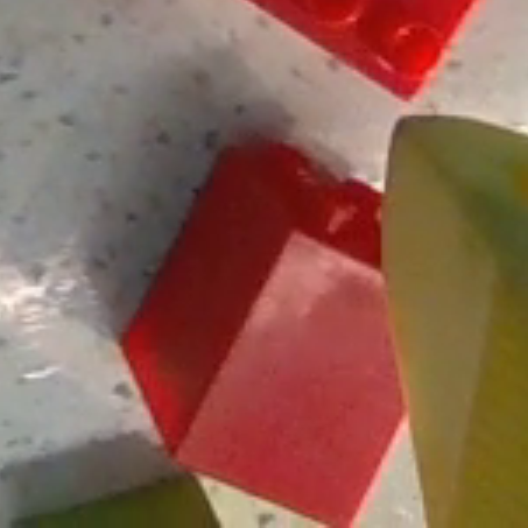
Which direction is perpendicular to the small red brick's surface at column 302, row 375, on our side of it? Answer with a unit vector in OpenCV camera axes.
(0.30, 0.43, -0.85)
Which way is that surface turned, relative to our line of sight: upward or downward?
Downward.
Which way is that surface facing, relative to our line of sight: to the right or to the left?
To the right.
